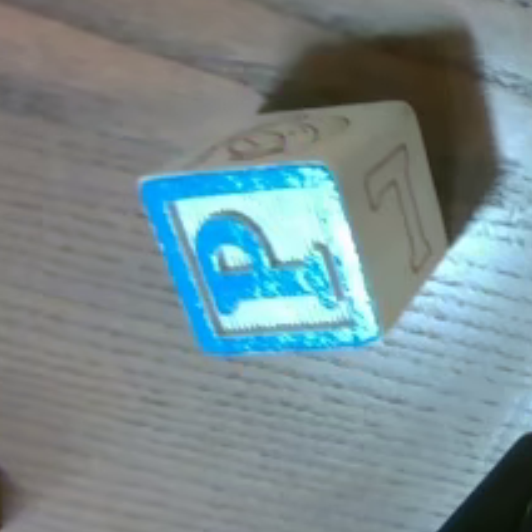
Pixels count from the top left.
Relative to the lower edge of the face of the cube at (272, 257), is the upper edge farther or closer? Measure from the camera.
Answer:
Closer
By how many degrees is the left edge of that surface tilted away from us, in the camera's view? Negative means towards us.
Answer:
31
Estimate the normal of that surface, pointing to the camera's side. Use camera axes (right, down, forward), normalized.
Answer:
(-0.47, 0.44, -0.77)
